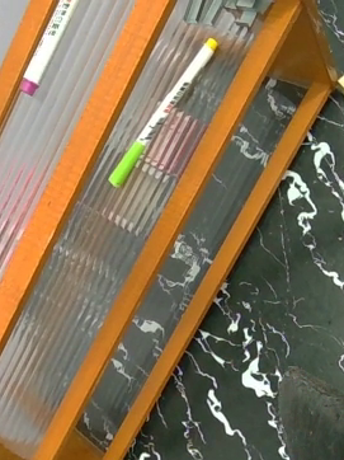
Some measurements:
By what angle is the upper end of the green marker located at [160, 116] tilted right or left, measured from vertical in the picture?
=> 35 degrees right.
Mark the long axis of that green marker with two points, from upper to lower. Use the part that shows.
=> [214, 40] and [112, 185]
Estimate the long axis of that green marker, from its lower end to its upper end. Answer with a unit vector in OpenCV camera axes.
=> (0.61, -0.79, -0.11)
